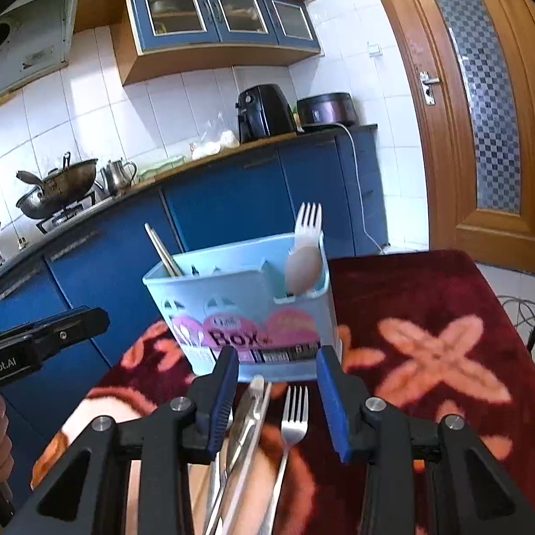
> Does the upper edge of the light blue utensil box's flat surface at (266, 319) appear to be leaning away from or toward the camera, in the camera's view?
toward the camera
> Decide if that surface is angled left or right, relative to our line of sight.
left
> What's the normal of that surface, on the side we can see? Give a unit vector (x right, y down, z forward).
x=-0.18, y=0.46, z=-0.87
